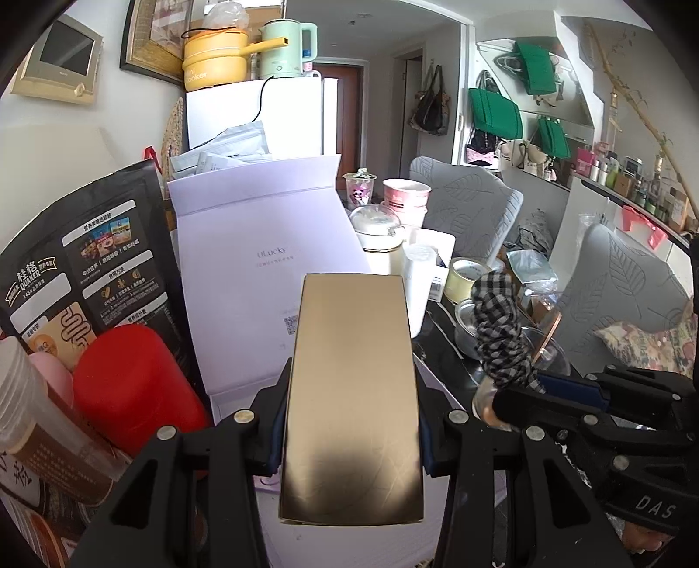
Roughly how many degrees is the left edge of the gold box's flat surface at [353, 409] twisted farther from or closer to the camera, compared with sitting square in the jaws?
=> Closer by 1 degree
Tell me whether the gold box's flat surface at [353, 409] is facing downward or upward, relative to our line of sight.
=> Up
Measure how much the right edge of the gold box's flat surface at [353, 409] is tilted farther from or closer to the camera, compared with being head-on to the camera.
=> Farther by 2 degrees
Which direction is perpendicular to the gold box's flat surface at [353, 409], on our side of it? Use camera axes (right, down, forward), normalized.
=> (0.03, -0.63, -0.77)
